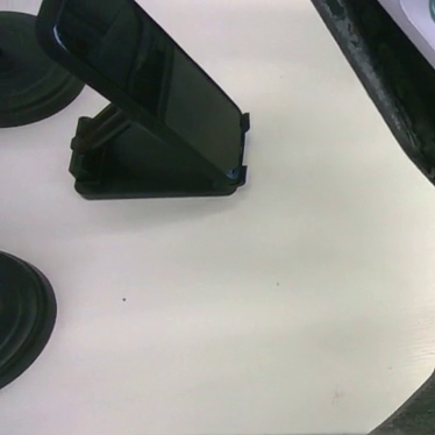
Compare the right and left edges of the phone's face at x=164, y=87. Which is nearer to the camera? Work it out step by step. Normal (right, down, forward): x=0.81, y=-0.20, z=-0.55
Result: left
